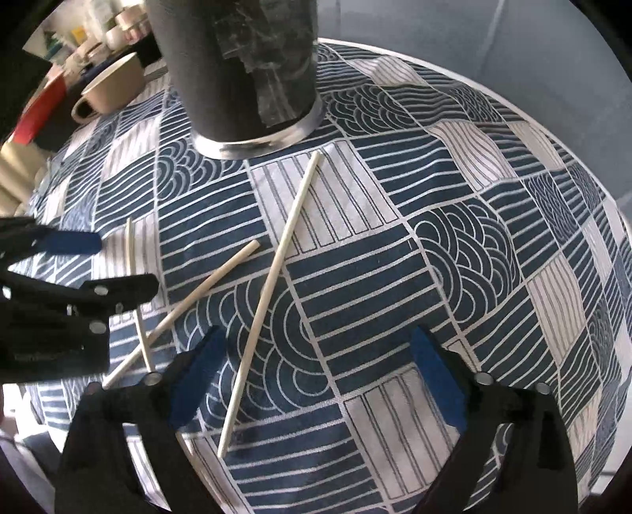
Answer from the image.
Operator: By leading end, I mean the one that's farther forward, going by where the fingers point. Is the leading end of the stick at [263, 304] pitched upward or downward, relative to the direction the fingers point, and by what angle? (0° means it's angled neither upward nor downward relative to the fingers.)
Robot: Up by 56°.
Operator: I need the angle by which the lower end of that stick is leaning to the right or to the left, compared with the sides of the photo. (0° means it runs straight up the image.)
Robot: Left by 18°.
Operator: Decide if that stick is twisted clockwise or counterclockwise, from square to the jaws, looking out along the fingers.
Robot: CW.
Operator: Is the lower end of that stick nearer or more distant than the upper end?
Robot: Nearer.
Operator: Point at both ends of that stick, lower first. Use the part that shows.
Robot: [221, 457] and [318, 151]
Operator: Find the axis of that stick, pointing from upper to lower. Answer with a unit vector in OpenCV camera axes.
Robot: x=-0.26, y=0.90, z=-0.34
